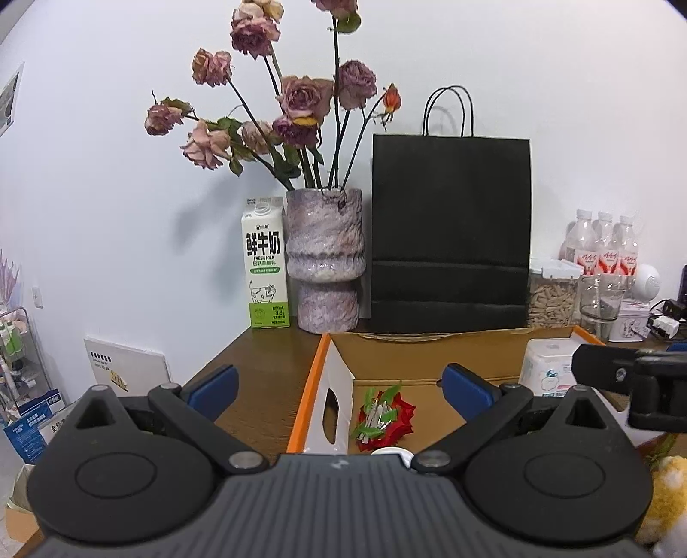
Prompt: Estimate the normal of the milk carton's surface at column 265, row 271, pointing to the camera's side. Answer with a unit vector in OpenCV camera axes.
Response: x=0.06, y=0.21, z=-0.98

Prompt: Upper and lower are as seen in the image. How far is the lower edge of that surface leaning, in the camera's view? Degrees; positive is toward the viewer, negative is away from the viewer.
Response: -11

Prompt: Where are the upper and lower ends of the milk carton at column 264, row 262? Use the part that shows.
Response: column 259, row 196 and column 272, row 328

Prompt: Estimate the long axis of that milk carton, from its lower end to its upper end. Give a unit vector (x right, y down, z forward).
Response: x=-0.06, y=-0.98, z=-0.20

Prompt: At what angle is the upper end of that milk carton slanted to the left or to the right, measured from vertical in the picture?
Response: 6° left

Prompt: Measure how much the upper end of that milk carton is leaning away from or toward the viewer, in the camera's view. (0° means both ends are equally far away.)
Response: 8° toward

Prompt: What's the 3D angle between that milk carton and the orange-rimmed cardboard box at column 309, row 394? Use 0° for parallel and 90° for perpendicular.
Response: 88°

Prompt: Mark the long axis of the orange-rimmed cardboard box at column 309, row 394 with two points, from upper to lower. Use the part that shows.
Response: column 326, row 333 and column 293, row 454

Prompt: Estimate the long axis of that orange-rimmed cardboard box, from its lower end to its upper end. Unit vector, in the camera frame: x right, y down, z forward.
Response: x=0.06, y=-0.24, z=0.97

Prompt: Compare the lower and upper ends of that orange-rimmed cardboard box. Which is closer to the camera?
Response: lower

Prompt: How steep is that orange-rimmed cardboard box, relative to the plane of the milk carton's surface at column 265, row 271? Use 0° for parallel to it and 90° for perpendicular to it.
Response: 83°

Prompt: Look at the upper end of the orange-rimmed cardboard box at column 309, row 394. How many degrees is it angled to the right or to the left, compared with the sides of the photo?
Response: 15° right

